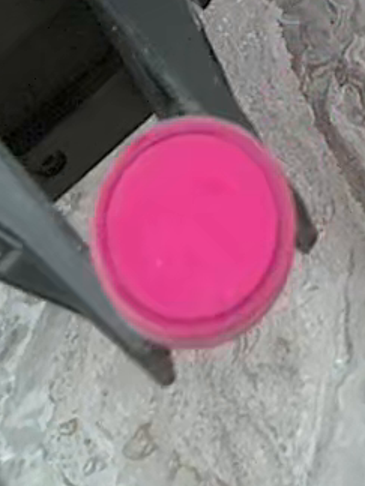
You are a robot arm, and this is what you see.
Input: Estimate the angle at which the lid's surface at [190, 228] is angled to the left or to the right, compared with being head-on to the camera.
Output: 5° left.
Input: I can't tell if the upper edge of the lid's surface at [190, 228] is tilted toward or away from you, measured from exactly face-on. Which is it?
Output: Away.
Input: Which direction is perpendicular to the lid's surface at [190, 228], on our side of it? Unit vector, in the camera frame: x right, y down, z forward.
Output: x=-0.08, y=-0.17, z=-0.98
